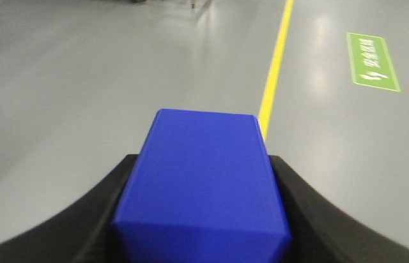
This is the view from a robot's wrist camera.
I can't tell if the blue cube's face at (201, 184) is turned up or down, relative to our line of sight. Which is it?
up
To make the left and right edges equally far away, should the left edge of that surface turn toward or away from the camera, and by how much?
turn it 5° away from the camera
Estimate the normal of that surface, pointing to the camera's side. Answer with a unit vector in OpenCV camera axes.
x=0.06, y=-0.85, z=-0.53
